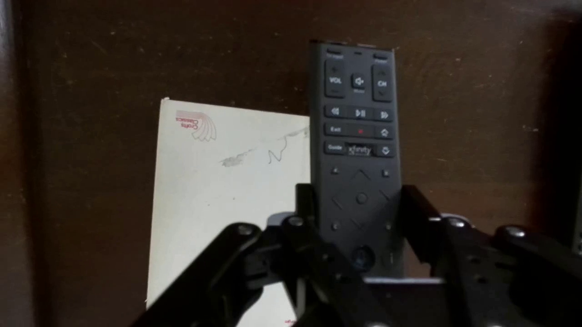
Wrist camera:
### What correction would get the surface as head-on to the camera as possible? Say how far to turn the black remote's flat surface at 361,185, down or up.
Turn it down by 6°.

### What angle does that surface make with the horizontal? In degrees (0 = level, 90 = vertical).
16°.

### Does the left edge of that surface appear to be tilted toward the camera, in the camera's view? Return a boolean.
True

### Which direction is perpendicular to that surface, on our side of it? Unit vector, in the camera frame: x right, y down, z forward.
x=0.19, y=-0.16, z=-0.97

